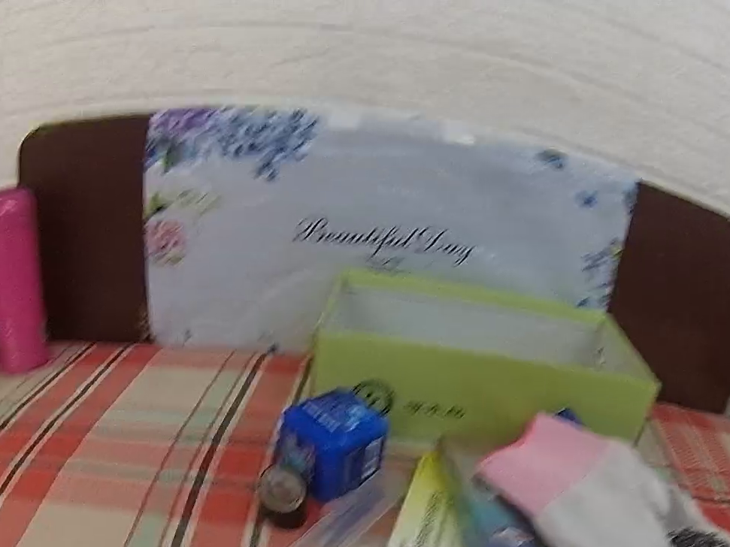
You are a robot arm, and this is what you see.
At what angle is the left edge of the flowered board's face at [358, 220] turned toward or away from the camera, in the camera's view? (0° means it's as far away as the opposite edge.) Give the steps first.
Normal (right, down, forward): (-0.02, 0.26, -0.97)
Result: Away by 2°
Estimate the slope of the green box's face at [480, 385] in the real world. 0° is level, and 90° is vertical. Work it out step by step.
Normal (right, down, forward): (-0.09, 0.30, -0.95)
Up: (0.12, -0.95, -0.29)
Result: 89°
